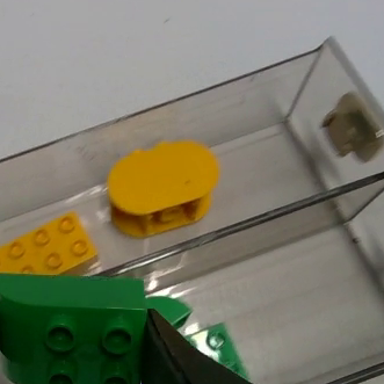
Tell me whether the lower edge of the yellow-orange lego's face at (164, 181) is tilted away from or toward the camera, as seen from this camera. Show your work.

Normal (right, down, forward): [0.11, -0.48, -0.87]
Result: toward

